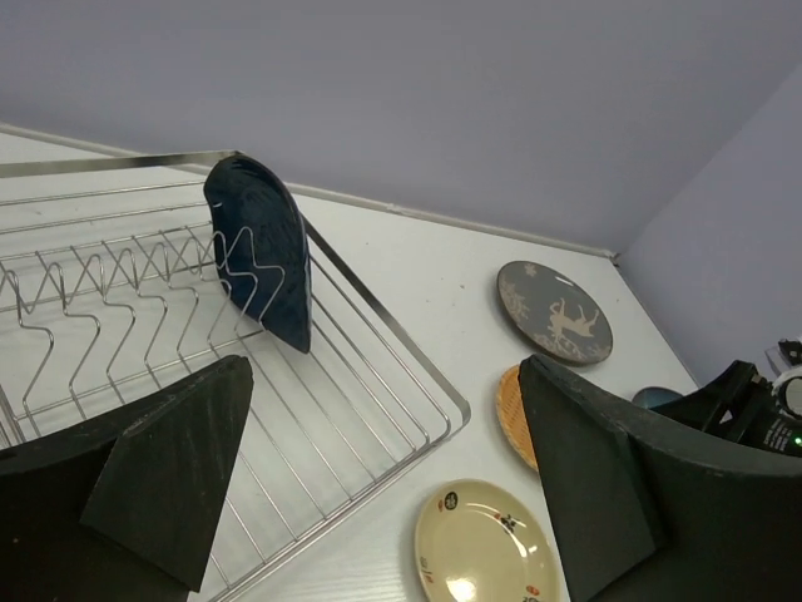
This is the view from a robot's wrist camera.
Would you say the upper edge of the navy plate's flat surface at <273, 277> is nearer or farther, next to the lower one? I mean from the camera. nearer
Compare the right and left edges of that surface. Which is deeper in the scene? the left edge
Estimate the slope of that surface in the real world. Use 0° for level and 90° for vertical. 81 degrees
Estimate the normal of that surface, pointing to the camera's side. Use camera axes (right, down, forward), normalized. x=-0.62, y=0.13, z=-0.77
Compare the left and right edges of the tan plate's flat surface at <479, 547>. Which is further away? the right edge
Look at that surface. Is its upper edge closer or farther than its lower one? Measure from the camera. farther
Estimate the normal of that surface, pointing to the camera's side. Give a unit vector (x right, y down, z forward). x=0.39, y=-0.66, z=-0.64
